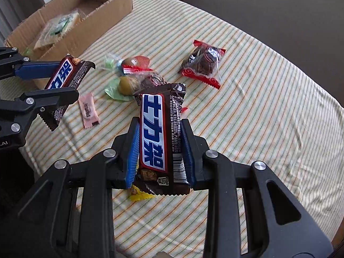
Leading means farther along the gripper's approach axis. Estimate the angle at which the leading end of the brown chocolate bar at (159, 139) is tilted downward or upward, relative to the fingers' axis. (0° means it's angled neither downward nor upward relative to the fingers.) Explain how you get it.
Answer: Ends: upper (157, 83); lower (160, 195)
Axis, lower to upper (right, down, forward): [-0.04, -1.00, 0.09]
Fingers: [-0.08, -0.52, 0.85]
Result: upward by 53°
